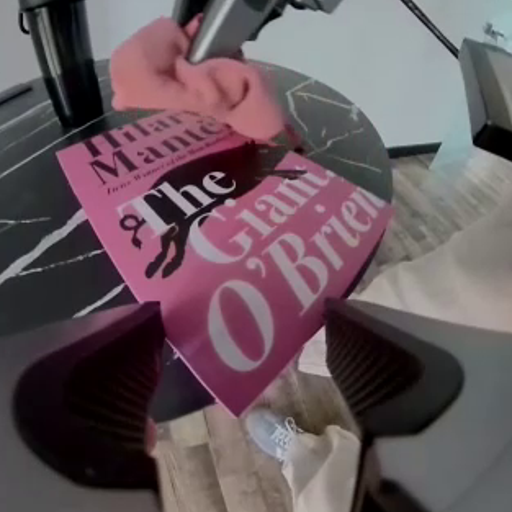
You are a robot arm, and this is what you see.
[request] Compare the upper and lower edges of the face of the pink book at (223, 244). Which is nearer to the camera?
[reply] lower
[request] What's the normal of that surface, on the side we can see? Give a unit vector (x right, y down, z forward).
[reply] (0.08, -0.54, -0.84)
